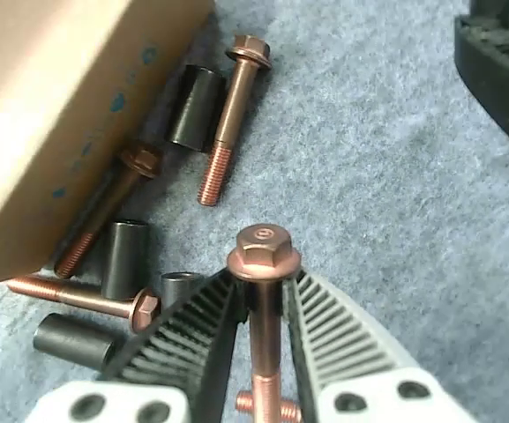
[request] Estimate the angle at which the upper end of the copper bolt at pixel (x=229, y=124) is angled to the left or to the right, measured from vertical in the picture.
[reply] Right by 16°
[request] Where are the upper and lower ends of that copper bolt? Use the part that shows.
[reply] (x=254, y=37) and (x=206, y=205)
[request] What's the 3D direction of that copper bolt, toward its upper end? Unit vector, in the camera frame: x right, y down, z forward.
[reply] x=0.29, y=-0.94, z=-0.16
